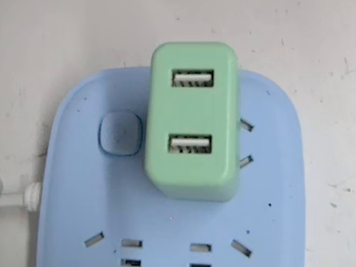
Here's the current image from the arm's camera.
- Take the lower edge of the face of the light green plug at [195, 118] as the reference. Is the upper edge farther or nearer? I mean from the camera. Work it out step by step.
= Normal (right, down, forward): [-0.12, -0.19, -0.97]
Result: Farther
